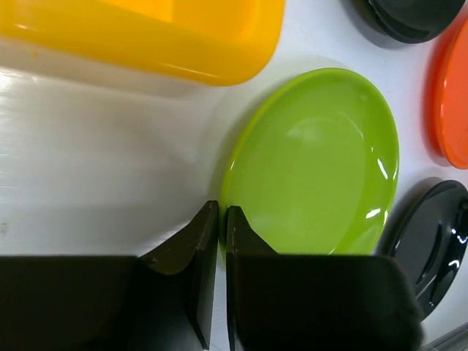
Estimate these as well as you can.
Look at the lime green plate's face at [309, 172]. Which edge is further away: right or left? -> right
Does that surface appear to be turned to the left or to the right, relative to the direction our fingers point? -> right
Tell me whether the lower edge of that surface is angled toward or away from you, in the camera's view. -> away
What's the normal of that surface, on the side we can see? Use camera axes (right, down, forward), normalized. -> x=0.48, y=0.24, z=-0.84
